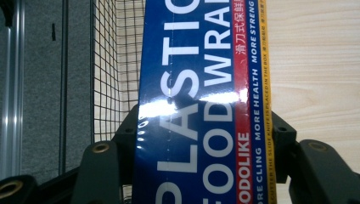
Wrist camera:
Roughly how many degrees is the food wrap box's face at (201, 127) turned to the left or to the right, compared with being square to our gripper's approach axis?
left by 6°

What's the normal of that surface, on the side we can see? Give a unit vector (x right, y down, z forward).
x=-0.09, y=-0.21, z=-0.97

